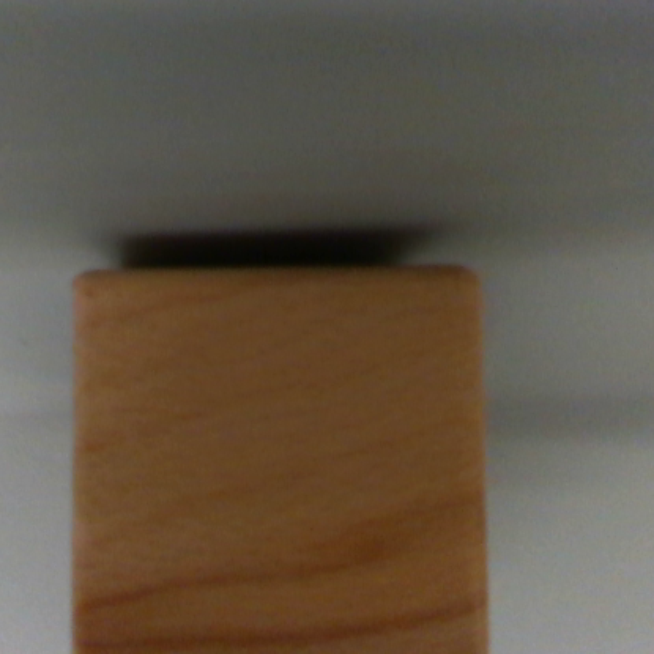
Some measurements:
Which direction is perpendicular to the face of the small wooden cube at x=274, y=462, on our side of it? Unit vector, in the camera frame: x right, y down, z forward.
(0.11, 0.00, -0.99)

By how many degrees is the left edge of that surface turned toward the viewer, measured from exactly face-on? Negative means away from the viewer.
3

